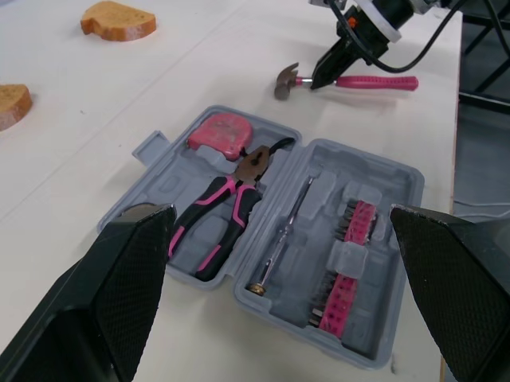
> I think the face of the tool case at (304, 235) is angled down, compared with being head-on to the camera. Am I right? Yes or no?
No.
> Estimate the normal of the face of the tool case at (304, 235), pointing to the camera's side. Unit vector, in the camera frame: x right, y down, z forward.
(0.04, -0.58, -0.82)
